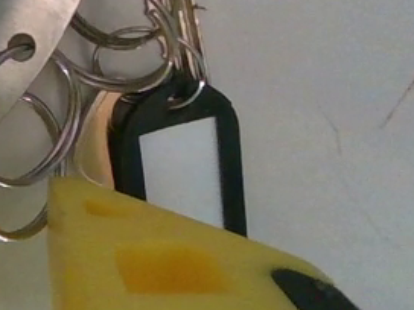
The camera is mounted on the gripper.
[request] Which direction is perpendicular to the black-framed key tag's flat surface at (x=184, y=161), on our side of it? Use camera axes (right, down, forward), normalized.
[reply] x=0.50, y=0.39, z=-0.77
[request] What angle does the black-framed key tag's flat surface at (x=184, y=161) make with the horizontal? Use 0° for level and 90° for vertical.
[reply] 5 degrees
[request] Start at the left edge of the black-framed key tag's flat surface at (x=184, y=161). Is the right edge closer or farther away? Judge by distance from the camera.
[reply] Farther away
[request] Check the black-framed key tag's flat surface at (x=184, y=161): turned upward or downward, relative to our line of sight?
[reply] Downward
